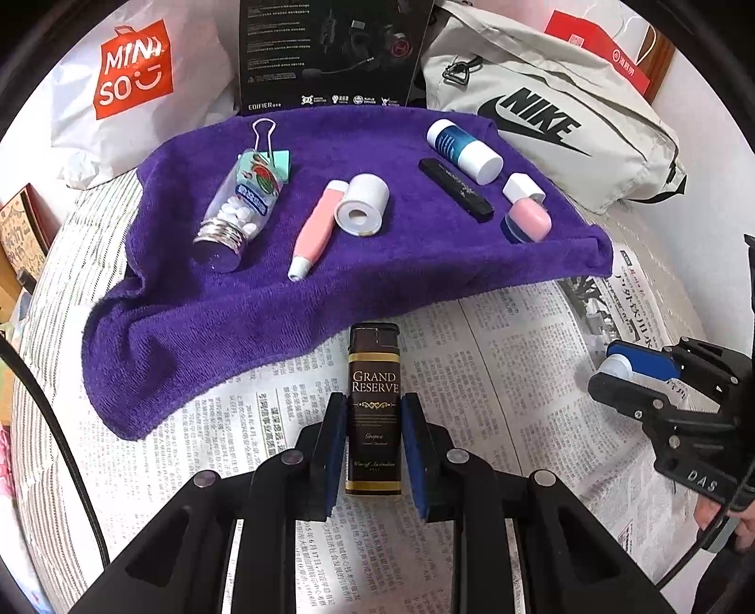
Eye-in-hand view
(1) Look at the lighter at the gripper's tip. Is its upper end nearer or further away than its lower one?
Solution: further away
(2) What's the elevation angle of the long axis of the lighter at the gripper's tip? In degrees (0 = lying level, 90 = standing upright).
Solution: 1°
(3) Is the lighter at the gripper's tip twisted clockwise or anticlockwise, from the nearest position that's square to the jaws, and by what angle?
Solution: 1° anticlockwise
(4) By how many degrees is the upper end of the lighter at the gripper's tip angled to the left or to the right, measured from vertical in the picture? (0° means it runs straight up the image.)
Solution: 1° to the left
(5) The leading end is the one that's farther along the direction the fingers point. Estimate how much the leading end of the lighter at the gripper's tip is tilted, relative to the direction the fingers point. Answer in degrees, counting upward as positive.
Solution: 50
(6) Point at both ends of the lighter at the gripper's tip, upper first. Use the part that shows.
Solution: 372,321 and 376,495
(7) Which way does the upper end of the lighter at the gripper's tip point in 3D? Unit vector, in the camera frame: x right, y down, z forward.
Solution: x=-0.03, y=-0.88, z=0.47
